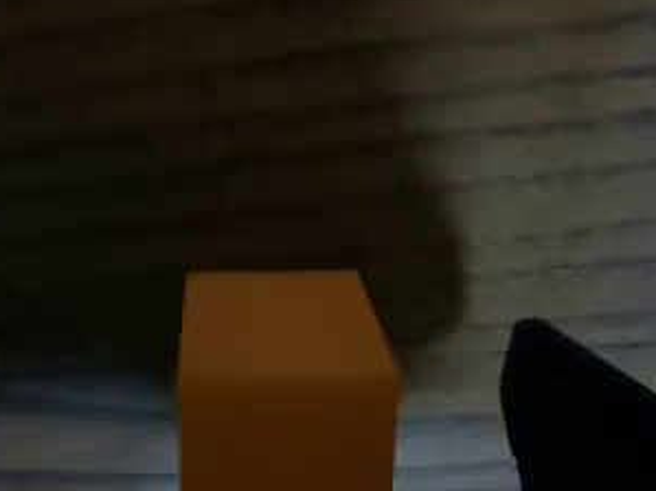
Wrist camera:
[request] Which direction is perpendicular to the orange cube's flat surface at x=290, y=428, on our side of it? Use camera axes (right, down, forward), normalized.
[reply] [0.11, 0.35, -0.93]
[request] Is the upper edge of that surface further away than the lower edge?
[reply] nope
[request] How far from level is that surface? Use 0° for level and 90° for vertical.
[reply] 4°
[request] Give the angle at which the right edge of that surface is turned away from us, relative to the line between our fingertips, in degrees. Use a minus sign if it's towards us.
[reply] 3
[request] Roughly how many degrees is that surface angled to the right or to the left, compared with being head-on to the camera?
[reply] to the right by 4°
